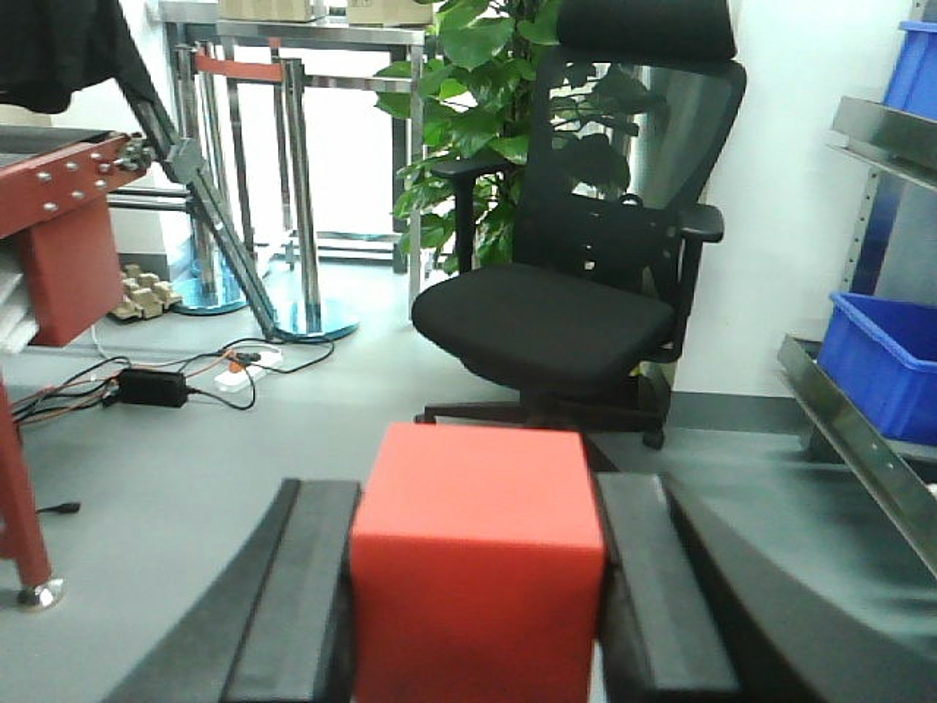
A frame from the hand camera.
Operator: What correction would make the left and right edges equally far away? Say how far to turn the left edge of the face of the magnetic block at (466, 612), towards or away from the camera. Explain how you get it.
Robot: Normal (right, down, forward): x=-0.04, y=0.31, z=-0.95
Result: Turn it 3° towards the camera
